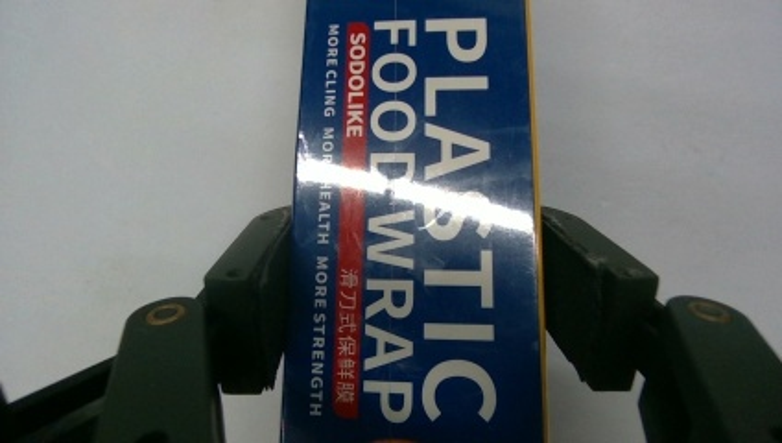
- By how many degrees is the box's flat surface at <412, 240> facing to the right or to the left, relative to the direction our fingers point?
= left by 7 deg
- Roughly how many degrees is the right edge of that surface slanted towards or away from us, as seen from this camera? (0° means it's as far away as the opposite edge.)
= towards by 2 deg
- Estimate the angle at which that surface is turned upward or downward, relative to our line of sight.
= up by 7 deg
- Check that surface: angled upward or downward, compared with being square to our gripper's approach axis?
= up
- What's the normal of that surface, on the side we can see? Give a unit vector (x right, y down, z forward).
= x=-0.09, y=-0.17, z=-0.98
